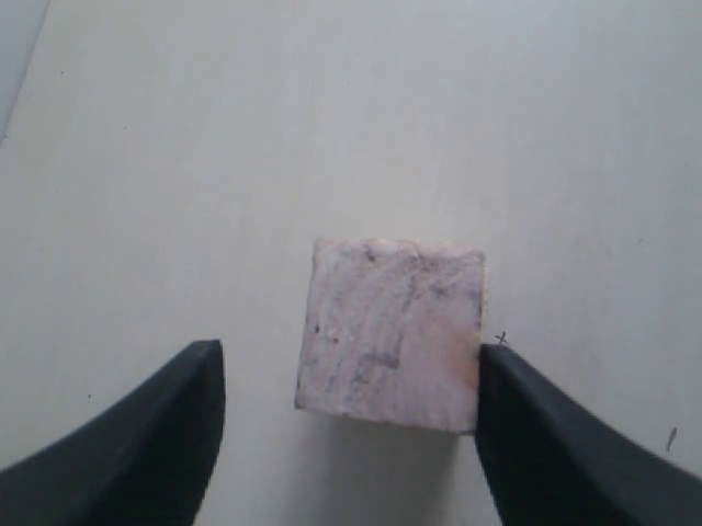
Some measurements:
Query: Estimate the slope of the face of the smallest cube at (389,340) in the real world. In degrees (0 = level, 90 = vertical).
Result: 1 degree
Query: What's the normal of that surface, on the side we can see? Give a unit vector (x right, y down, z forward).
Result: [-0.12, -0.18, -0.98]
